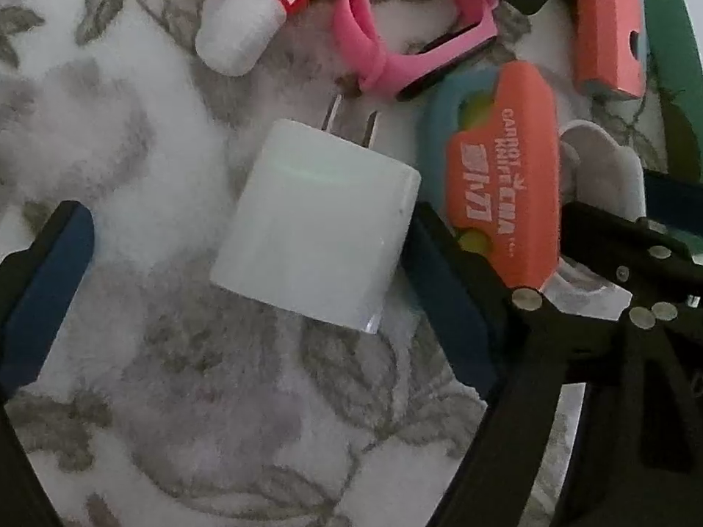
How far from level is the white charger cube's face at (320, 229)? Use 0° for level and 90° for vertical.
3 degrees
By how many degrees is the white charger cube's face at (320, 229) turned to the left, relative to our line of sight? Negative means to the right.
-11
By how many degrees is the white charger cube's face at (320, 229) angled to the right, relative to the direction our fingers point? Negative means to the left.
0
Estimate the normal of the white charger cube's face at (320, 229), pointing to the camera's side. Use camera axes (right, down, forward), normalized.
[0.25, 0.06, -0.97]
